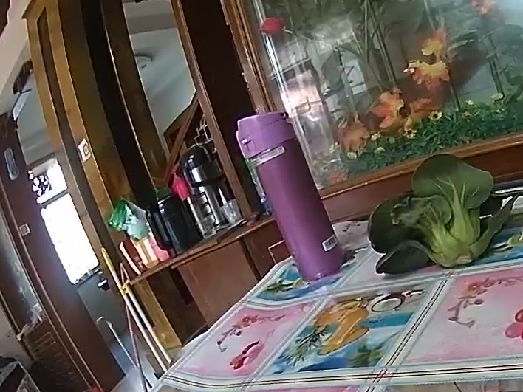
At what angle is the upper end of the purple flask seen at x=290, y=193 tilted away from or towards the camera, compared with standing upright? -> away by 1°
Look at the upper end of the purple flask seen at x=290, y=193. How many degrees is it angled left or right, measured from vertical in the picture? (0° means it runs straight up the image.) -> left by 22°
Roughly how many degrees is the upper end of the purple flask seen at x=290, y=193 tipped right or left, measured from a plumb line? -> 0°
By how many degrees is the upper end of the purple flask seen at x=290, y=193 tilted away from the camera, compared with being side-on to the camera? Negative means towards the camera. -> -4
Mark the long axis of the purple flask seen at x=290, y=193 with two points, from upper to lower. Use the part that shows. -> x=258, y=109 and x=326, y=277
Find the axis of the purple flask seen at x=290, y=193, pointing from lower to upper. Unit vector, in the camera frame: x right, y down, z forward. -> x=-0.42, y=-0.91, z=-0.05
